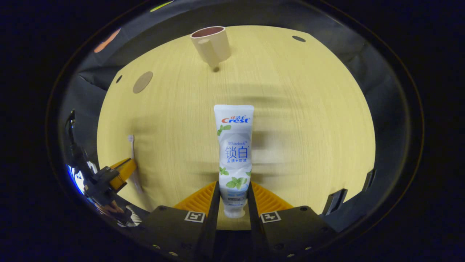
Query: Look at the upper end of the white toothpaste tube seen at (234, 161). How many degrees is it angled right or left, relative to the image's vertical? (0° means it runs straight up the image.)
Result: 0 degrees
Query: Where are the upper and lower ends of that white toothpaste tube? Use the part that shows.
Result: (234, 104) and (233, 218)
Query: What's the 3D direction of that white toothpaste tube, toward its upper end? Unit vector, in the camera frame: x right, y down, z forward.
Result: (0.00, -1.00, 0.04)
